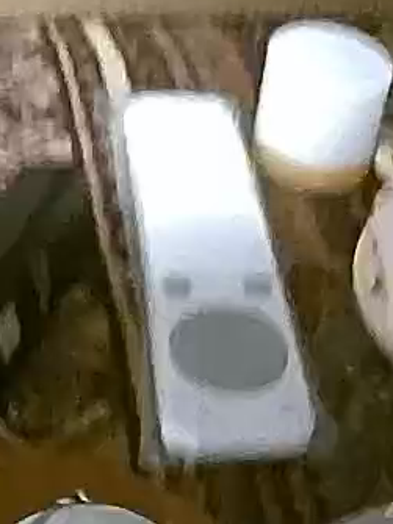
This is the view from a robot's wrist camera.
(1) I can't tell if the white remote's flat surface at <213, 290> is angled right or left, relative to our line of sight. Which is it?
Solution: right
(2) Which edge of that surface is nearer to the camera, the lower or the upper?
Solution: the lower edge
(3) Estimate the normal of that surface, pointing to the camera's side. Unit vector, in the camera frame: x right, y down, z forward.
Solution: x=0.10, y=-0.72, z=-0.68
